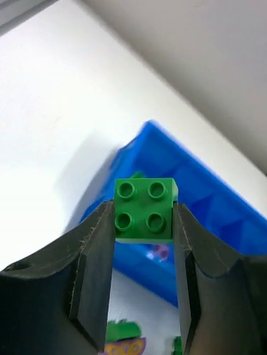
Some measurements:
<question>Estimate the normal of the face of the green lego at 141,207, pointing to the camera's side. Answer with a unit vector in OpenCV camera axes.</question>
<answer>[-0.18, -0.38, -0.91]</answer>
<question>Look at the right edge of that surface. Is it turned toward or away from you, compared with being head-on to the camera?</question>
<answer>toward me</answer>
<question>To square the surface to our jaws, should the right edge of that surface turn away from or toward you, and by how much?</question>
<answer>turn it away from me by 6°</answer>
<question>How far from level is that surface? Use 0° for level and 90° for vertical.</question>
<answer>45°</answer>
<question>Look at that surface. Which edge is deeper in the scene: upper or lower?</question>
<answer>the upper edge</answer>
